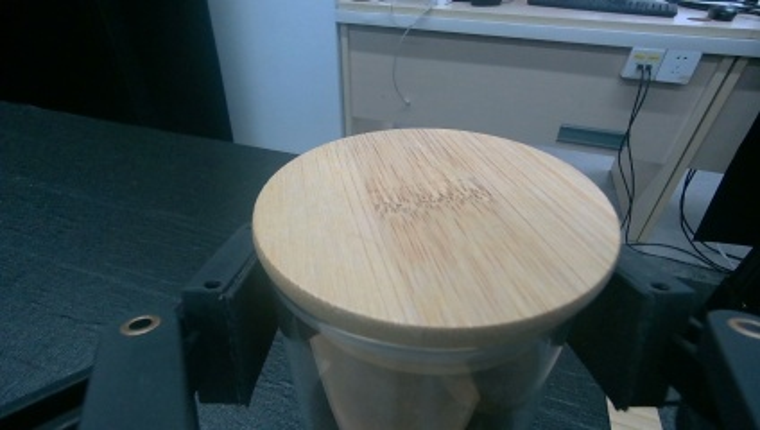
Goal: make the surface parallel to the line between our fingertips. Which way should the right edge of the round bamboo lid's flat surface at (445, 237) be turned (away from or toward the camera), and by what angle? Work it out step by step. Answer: Normal (right, down, forward): (0.01, -0.81, -0.59)
Line between the fingertips: (1.00, 0.01, 0.01)
Result: 0 degrees.
